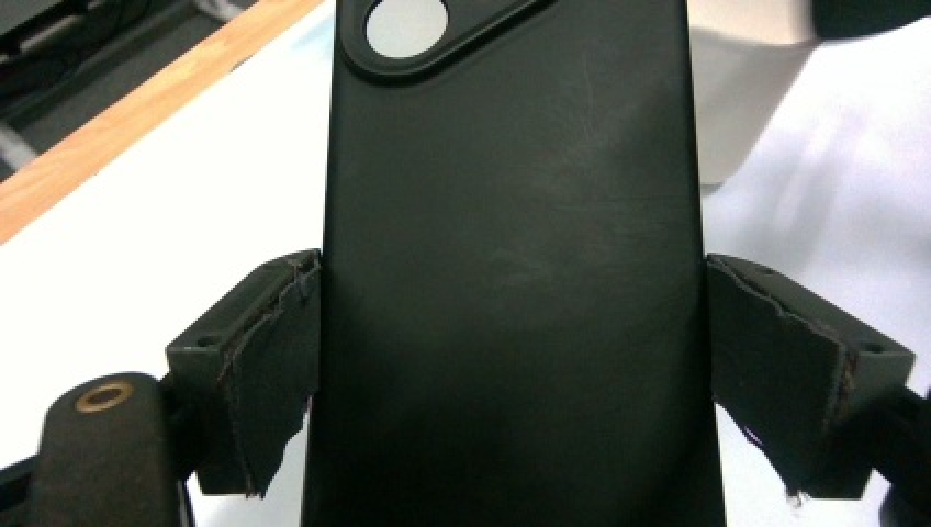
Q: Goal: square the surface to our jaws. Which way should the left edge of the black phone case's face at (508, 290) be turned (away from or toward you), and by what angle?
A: Turn it toward me by 5°.
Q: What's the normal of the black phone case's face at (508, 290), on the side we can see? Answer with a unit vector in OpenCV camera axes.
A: (-0.09, -0.16, -0.98)
